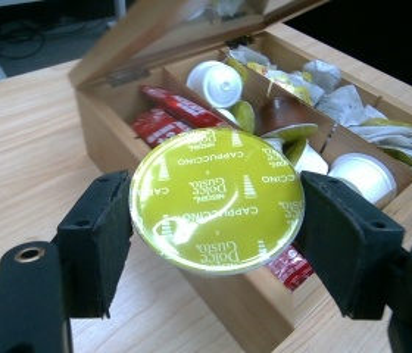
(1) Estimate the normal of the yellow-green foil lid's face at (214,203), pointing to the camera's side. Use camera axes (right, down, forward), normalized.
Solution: x=-0.02, y=-0.55, z=-0.84
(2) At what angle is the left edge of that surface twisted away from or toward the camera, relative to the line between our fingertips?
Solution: 5° away
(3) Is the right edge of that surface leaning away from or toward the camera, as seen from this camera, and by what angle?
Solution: 0°
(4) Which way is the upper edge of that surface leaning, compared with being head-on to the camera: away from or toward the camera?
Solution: away
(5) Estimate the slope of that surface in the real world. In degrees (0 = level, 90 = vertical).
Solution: 12°
